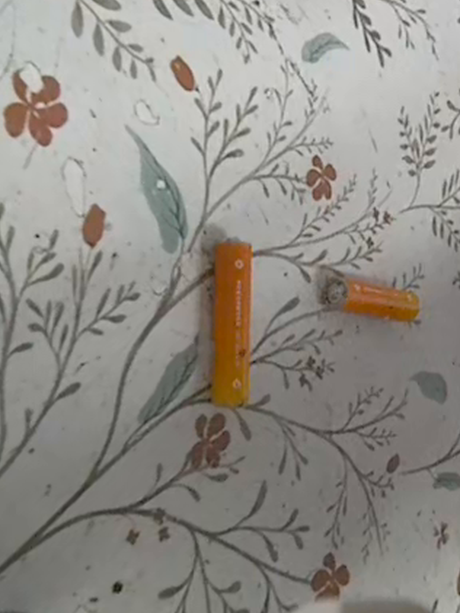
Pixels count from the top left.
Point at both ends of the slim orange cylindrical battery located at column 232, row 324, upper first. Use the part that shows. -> column 232, row 242 and column 231, row 406
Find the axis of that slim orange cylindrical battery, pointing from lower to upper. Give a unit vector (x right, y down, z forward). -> x=0.01, y=-1.00, z=0.03
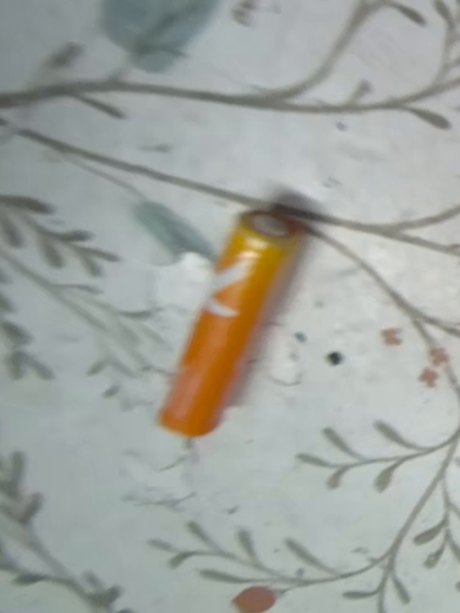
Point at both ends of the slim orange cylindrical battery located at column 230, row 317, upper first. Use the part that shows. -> column 275, row 210 and column 181, row 435
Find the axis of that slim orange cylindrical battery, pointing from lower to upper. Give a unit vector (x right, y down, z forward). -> x=0.27, y=-0.79, z=-0.55
